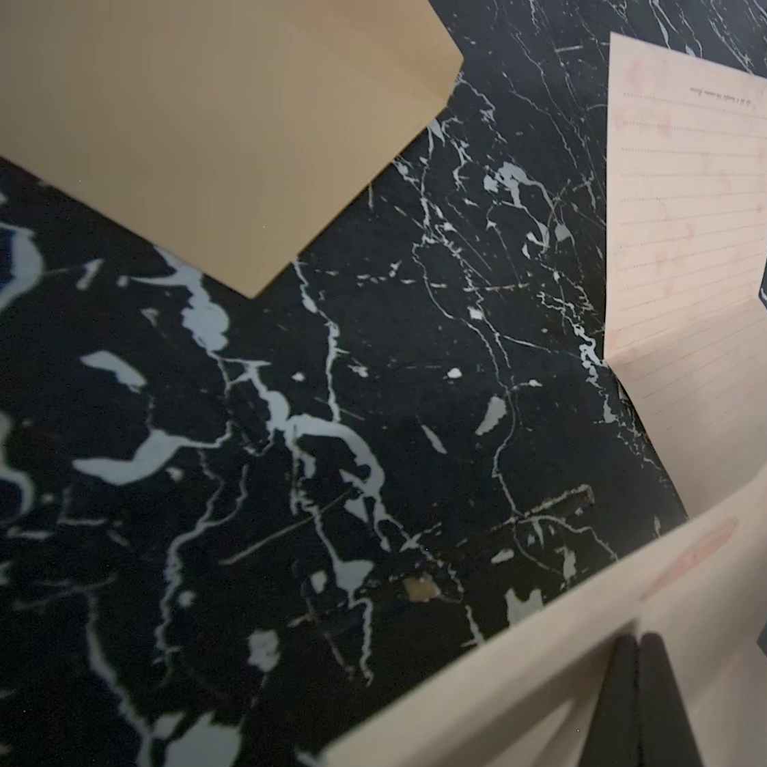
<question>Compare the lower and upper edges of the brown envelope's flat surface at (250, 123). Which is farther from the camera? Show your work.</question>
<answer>Normal (right, down, forward): (0.16, -0.36, -0.92)
Result: The upper edge.</answer>
